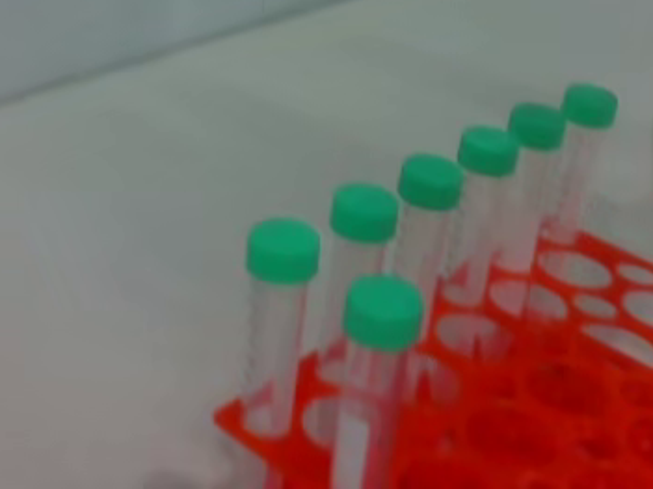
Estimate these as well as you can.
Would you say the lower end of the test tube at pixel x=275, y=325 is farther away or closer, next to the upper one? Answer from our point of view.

Farther away

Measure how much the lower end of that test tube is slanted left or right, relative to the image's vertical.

6 deg left

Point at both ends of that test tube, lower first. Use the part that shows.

x=264, y=437 and x=286, y=218

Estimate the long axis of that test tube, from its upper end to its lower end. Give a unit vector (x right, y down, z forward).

(-0.11, 0.83, 0.55)

